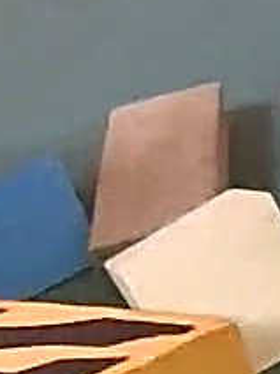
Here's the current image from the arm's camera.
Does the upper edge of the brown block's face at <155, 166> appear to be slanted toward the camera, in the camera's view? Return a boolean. False
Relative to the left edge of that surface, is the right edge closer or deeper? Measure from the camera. Closer.
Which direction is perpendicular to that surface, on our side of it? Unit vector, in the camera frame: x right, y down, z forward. x=-0.33, y=-0.80, z=-0.50
